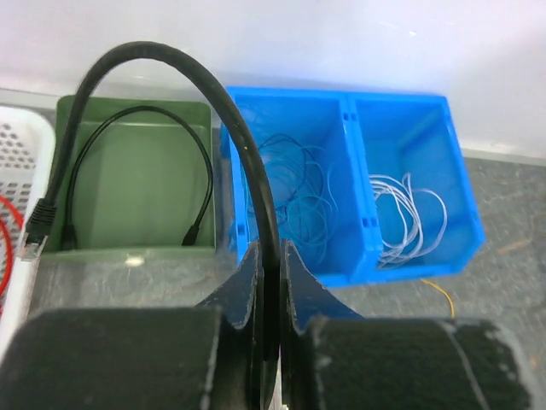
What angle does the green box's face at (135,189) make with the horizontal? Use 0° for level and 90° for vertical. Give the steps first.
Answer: Normal (right, down, forward): [0.18, -0.28, -0.94]
Up: [0.20, -0.27, -0.94]
Result: 2°
